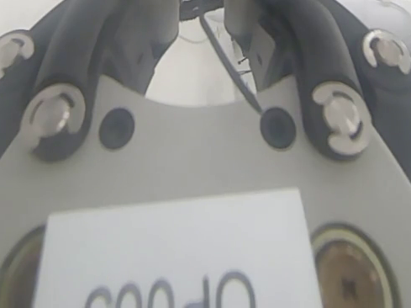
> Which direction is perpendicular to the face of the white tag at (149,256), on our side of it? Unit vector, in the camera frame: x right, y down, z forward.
(-0.06, -0.25, -0.97)
